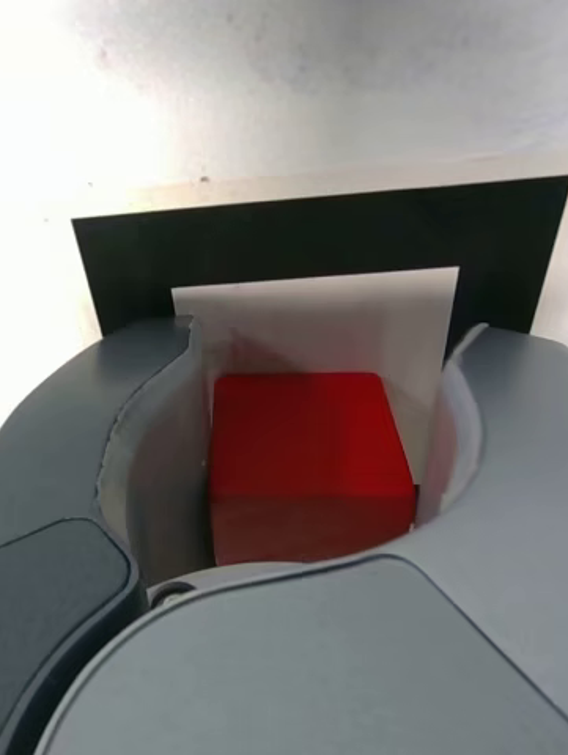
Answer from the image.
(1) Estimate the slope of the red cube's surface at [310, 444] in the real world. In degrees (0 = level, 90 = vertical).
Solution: 87 degrees
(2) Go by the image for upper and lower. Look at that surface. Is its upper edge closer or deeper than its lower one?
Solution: Deeper
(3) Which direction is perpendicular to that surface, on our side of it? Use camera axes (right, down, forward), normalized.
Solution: [0.01, -0.79, -0.61]
